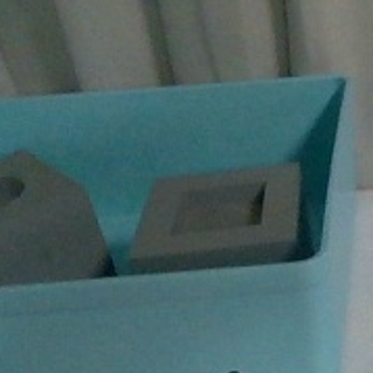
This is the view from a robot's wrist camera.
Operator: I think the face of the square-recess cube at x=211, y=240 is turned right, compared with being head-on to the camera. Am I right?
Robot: no
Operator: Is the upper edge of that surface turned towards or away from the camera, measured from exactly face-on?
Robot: away
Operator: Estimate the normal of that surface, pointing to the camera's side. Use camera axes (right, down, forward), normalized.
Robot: x=-0.20, y=-0.86, z=-0.46
